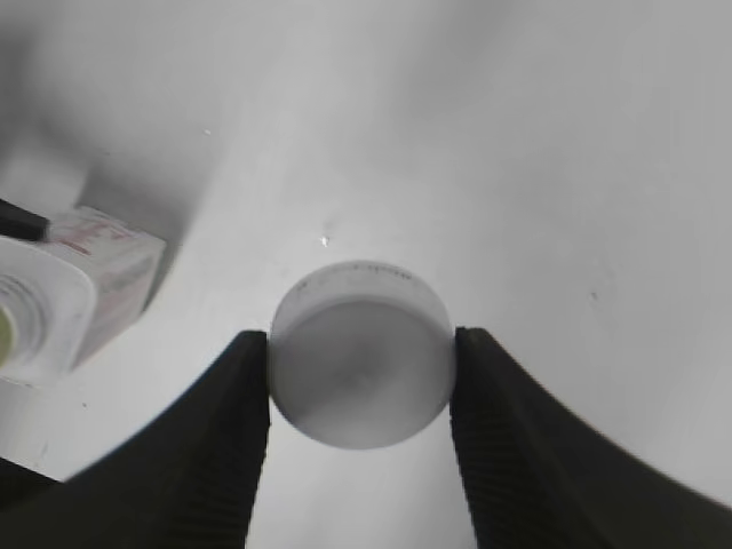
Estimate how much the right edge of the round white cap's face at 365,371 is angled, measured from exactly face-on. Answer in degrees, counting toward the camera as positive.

3

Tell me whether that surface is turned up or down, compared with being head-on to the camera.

Down

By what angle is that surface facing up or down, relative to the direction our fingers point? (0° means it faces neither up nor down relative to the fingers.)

4 deg up

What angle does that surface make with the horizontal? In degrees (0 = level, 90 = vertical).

11 deg

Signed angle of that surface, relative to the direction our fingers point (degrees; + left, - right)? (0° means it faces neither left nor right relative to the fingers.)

4

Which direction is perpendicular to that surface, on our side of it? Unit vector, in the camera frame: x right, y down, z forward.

(-0.05, 0.39, -0.92)

